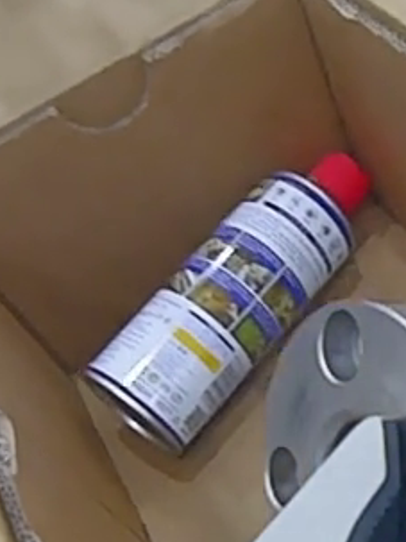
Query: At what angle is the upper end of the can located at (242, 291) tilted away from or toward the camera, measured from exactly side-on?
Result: away from the camera by 19 degrees
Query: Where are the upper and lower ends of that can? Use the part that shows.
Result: (356, 161) and (127, 423)
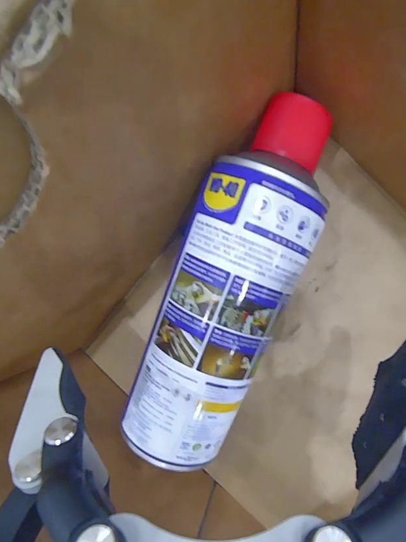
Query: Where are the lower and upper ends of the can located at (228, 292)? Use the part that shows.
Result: (155, 466) and (309, 98)
